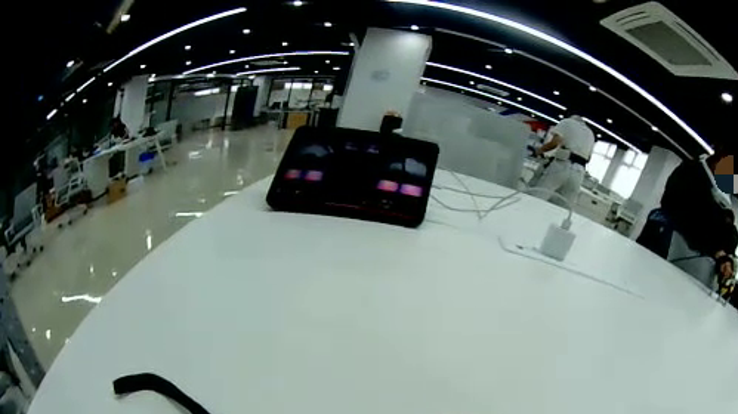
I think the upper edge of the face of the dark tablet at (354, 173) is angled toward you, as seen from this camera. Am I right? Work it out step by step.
Normal (right, down, forward): x=-0.01, y=-0.41, z=-0.91
Result: no

